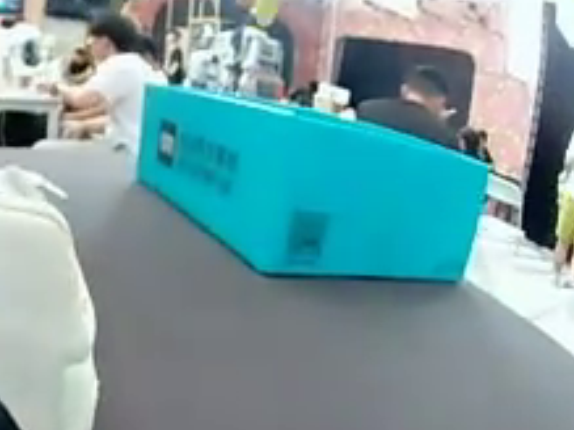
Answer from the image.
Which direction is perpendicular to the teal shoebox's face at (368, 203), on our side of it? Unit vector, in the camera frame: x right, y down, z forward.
x=0.54, y=0.29, z=-0.79

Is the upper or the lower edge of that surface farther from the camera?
The lower edge.

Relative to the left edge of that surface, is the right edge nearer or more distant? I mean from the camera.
More distant.

